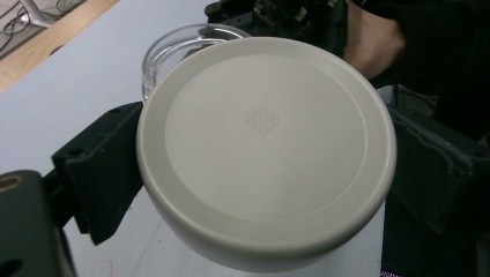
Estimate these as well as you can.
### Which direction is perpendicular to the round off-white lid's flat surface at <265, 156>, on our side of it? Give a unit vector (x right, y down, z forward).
(-0.01, -0.47, -0.88)

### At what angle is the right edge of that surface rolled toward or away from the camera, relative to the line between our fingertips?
0°

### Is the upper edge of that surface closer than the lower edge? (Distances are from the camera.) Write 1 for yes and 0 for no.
0

